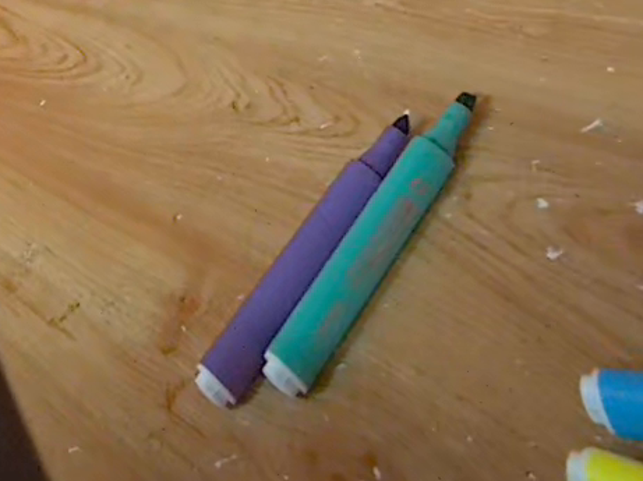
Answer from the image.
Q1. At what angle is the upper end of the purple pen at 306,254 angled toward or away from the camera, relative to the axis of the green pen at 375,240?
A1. toward the camera by 2°

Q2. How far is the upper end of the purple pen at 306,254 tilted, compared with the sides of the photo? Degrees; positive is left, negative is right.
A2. -35

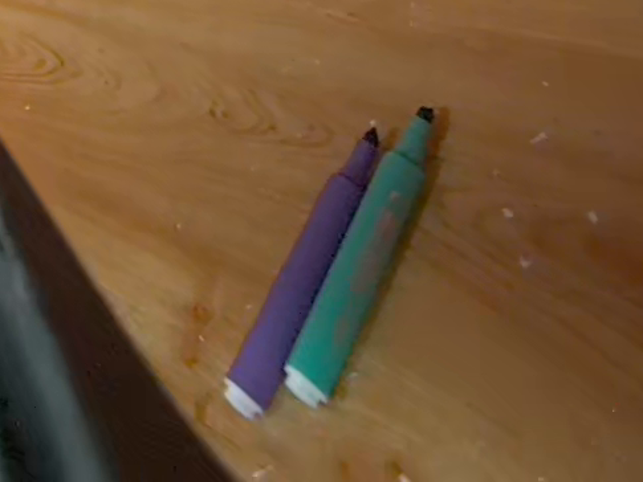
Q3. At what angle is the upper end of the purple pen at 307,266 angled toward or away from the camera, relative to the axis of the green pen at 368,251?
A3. toward the camera by 1°

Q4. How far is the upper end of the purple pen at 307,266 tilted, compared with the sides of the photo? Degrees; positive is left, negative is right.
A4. -26

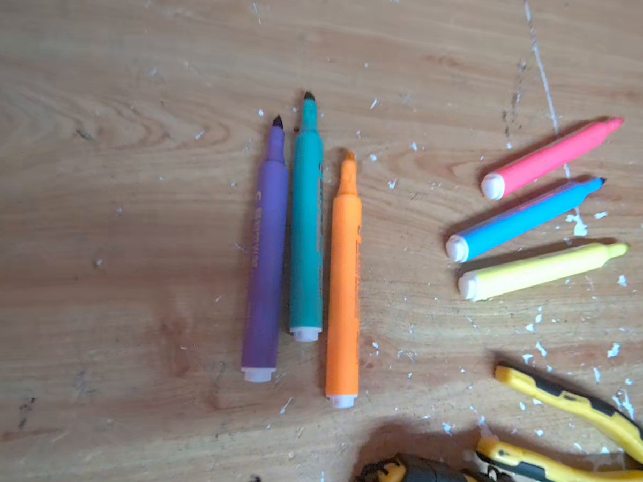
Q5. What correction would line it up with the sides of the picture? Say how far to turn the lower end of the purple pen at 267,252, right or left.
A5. turn it right by 5°

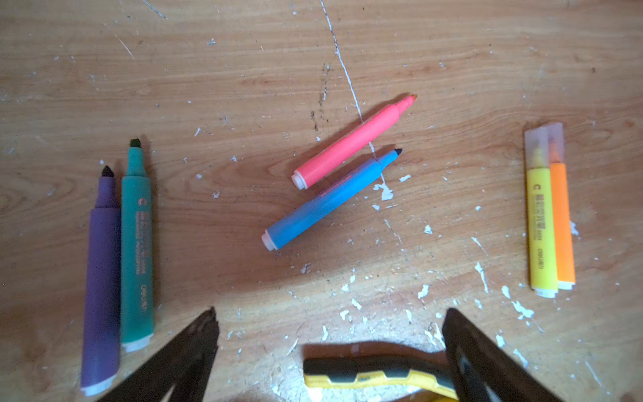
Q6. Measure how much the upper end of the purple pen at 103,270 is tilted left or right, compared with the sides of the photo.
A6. right by 2°

